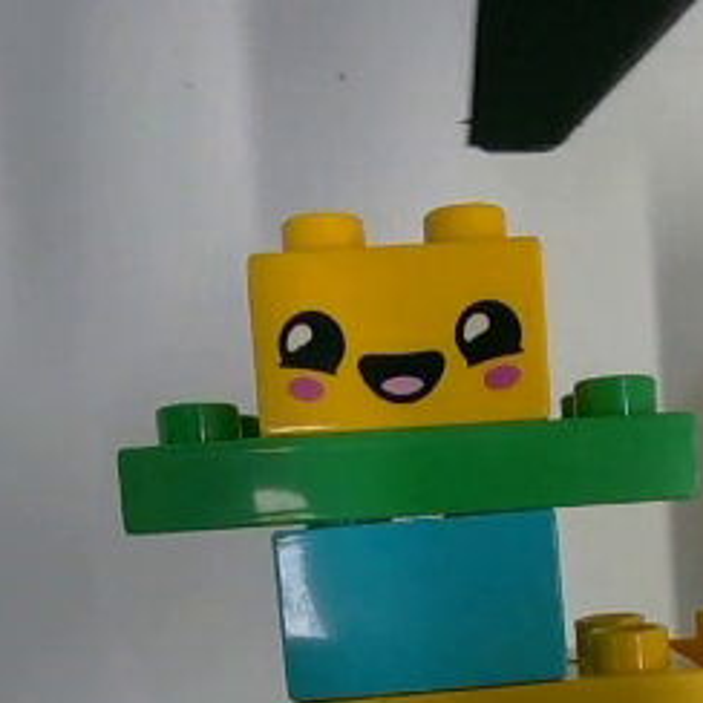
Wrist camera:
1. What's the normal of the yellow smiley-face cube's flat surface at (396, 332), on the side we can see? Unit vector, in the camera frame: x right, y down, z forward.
[-0.10, -0.15, -0.98]
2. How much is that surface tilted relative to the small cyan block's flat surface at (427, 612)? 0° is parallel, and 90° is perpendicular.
1°.
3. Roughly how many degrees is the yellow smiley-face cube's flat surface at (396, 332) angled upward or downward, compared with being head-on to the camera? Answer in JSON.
{"direction": "up", "degrees": 10}
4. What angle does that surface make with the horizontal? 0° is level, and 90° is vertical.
19°.
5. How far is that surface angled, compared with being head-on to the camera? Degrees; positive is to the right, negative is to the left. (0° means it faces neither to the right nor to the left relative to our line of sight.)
-3
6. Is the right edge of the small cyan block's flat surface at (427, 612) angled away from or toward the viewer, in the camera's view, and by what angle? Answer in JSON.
{"direction": "toward", "degrees": 1}
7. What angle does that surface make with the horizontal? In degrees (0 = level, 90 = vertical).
20°.
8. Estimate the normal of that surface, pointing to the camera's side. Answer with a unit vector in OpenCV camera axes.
[-0.09, -0.13, -0.99]
